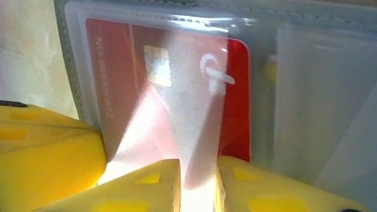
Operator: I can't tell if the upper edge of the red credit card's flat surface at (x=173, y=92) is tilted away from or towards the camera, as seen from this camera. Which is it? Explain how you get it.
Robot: Normal (right, down, forward): [-0.60, 0.41, -0.69]
Result: towards
